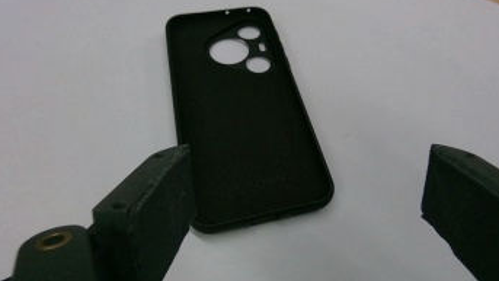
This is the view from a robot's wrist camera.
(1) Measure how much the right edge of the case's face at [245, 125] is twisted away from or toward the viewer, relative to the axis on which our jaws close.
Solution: Away by 3°
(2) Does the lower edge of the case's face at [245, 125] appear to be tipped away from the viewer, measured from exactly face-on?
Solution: No
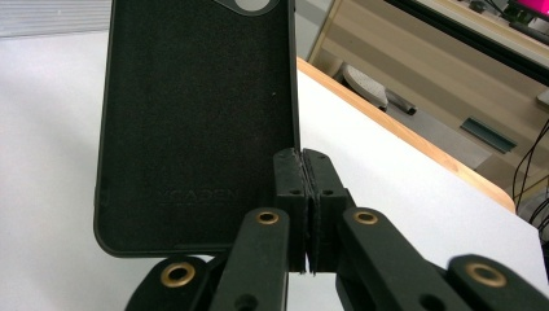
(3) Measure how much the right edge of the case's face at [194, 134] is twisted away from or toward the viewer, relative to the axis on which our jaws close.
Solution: Away by 5°
